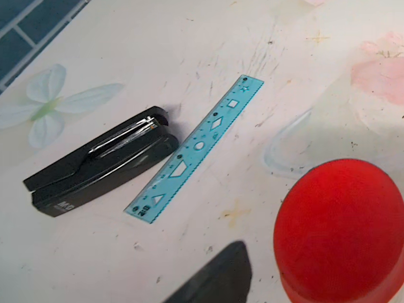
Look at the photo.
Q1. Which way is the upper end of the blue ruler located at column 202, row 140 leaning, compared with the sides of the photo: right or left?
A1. Right

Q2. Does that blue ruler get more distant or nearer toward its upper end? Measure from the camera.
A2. More distant

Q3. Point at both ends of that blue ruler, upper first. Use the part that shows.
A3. column 255, row 76 and column 137, row 219

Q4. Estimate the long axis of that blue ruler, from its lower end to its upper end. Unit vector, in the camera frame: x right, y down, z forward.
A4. x=0.58, y=-0.78, z=0.22

